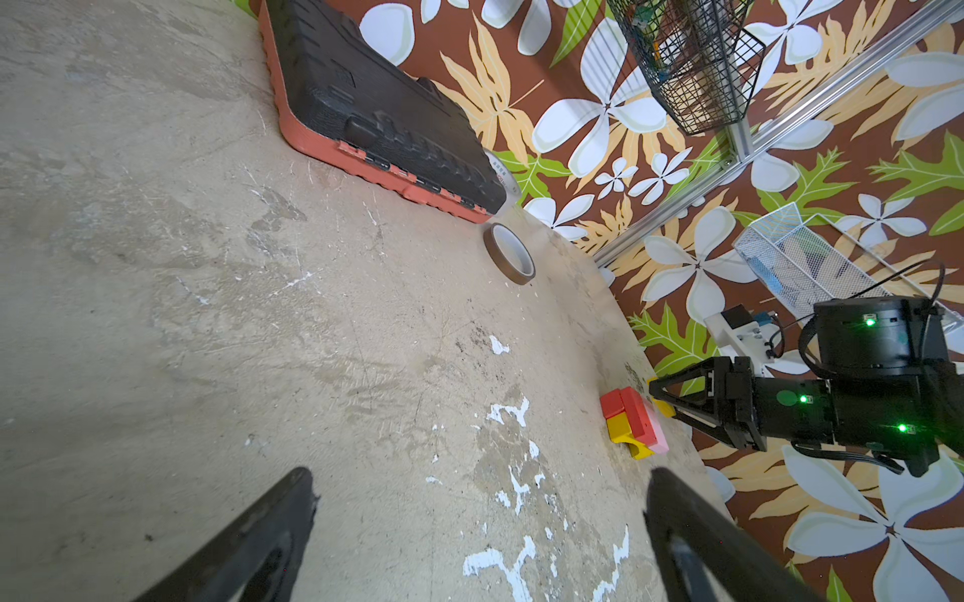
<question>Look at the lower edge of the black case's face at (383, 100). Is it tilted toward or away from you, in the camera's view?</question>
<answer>Toward me.</answer>
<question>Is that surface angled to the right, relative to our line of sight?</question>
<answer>Yes.</answer>
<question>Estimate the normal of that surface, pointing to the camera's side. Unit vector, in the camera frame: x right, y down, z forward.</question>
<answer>x=0.68, y=-0.52, z=-0.51</answer>
